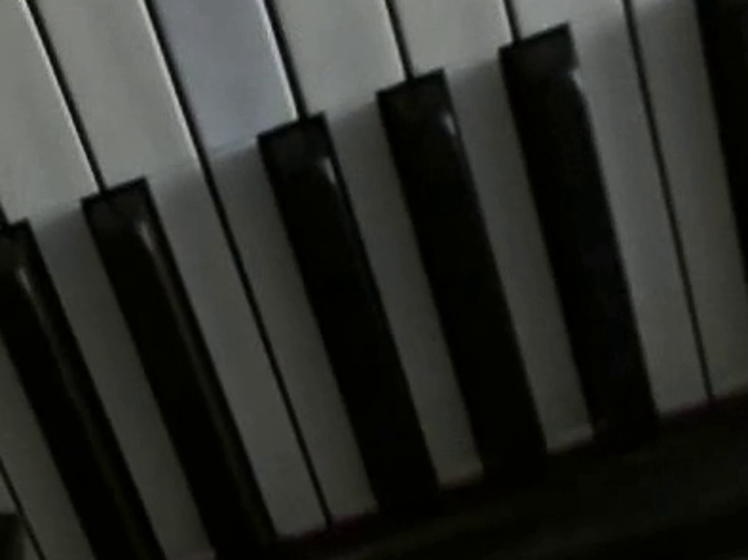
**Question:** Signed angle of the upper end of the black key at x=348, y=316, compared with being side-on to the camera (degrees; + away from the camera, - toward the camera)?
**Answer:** -23

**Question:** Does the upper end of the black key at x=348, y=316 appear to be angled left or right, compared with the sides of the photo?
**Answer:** Left

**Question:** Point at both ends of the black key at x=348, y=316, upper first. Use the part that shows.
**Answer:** x=286, y=125 and x=410, y=506

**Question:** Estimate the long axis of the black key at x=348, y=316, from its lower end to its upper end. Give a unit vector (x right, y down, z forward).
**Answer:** [-0.28, -0.88, -0.37]

